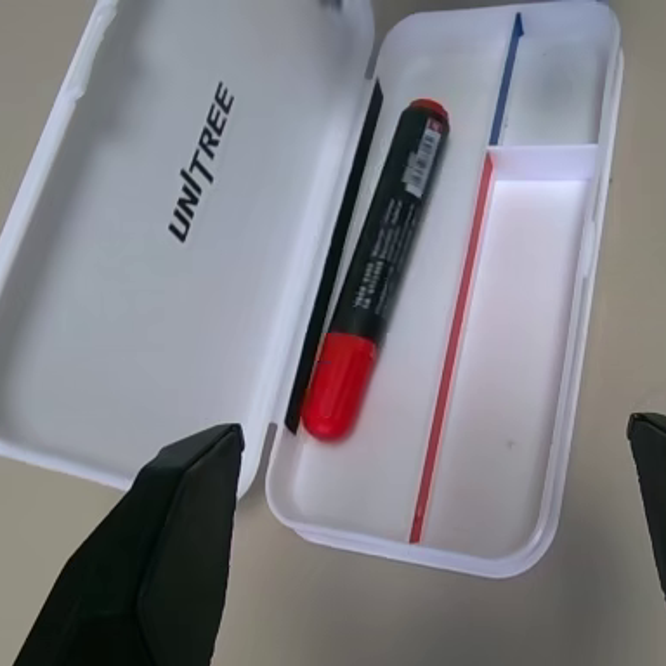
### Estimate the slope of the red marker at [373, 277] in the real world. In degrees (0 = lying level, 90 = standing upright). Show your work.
Ends: upper [432, 100]; lower [319, 438]
Axis, lower to upper (right, down, forward): (0.31, -0.91, 0.28)
Up: (-0.30, -0.42, -0.86)
Result: 3 degrees.

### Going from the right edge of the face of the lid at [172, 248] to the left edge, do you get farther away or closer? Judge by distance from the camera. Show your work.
Normal (right, down, forward): (0.77, -0.05, -0.64)
Result: Closer.

